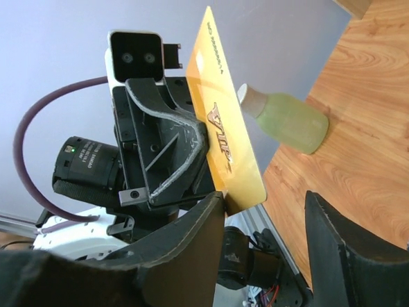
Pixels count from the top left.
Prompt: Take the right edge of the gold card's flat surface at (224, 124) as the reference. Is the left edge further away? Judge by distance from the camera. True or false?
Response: True.

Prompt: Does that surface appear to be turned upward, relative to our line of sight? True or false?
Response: False.

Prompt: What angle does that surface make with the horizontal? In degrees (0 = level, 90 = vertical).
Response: 31 degrees.

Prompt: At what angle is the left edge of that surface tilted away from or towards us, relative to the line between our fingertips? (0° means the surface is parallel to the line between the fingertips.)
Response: 57 degrees away.

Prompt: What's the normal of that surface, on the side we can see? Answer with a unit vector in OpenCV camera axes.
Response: x=-0.93, y=0.17, z=-0.33

